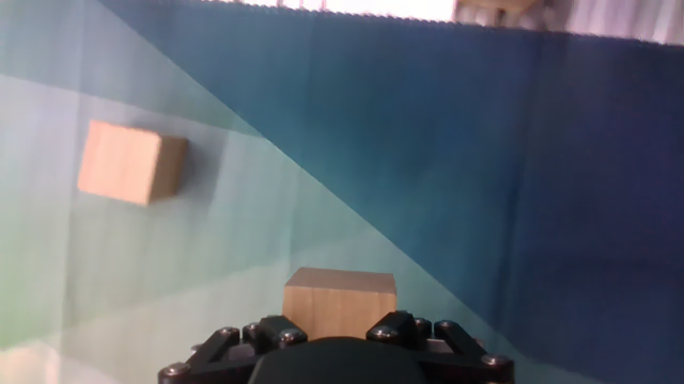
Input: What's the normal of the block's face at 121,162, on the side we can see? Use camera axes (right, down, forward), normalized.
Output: x=-0.03, y=0.09, z=-1.00
